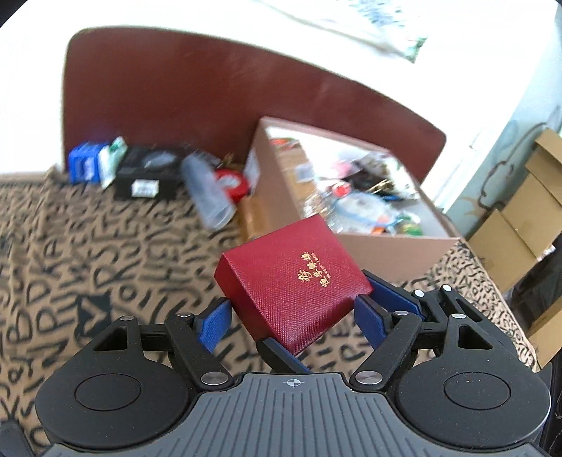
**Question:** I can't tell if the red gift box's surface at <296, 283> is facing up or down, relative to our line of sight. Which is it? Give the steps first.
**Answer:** Normal (right, down, forward): (0.37, -0.52, -0.77)
Result: Up.

